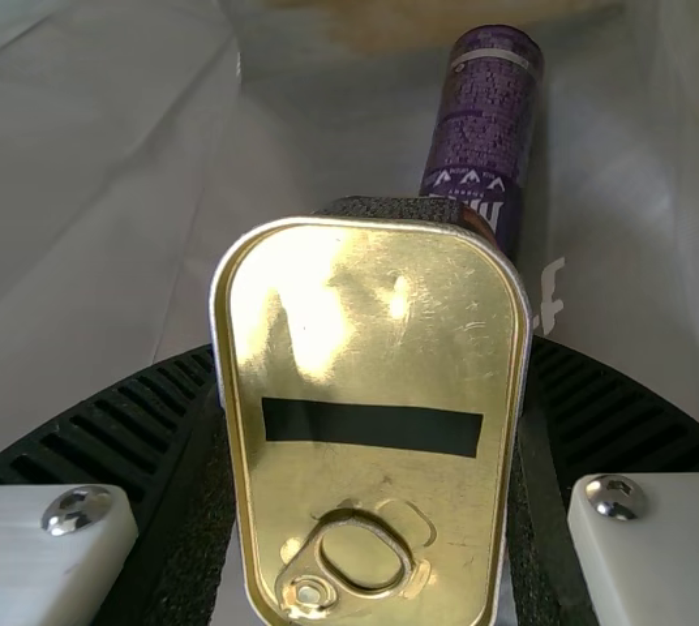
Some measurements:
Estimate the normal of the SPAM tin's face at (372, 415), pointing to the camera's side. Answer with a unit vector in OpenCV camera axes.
x=-0.18, y=0.24, z=-0.95

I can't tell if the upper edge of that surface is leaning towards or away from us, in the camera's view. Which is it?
towards us

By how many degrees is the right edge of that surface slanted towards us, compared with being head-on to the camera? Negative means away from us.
8

